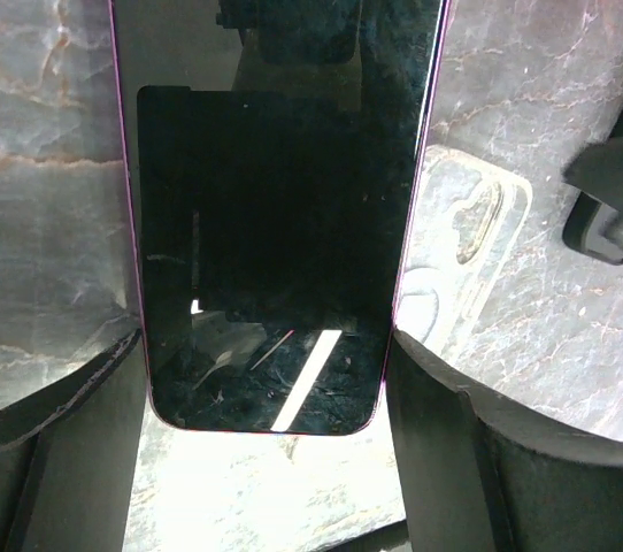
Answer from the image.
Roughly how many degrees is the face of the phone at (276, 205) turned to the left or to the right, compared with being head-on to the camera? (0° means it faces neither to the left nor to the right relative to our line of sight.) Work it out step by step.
Normal (right, down, forward): (0.09, 0.44, -0.89)
Result: 2° right.

